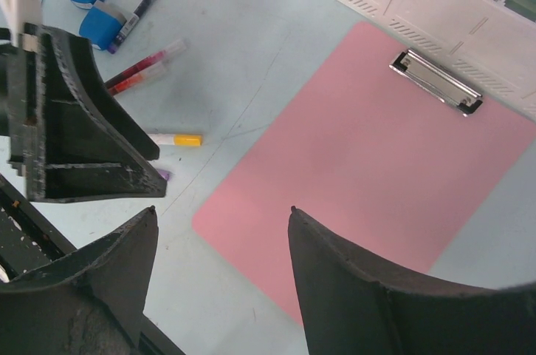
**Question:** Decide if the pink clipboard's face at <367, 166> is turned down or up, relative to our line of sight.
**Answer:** Up

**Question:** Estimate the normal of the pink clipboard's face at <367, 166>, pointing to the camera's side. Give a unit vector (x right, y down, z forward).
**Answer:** [0.00, -0.17, -0.99]

